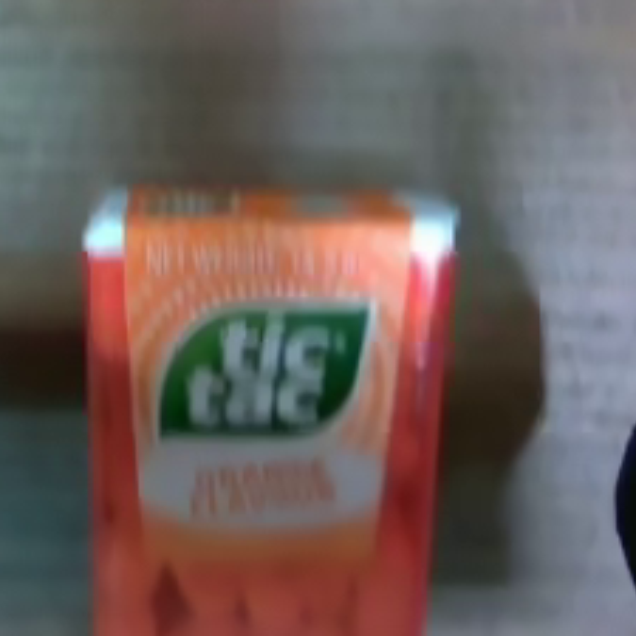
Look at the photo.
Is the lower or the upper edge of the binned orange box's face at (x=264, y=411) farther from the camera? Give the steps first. Normal (right, down, forward): (0.18, 0.36, -0.92)
Result: lower
